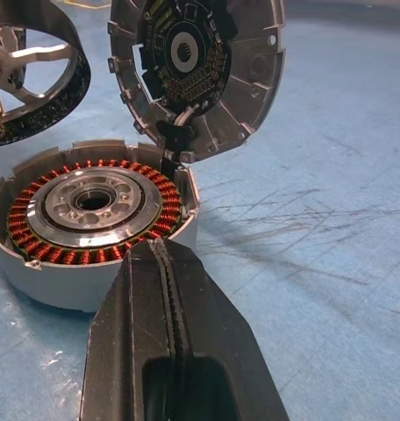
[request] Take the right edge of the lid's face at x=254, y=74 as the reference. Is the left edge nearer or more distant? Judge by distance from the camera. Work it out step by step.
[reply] Normal (right, down, forward): (-0.73, 0.32, -0.61)
Result: more distant
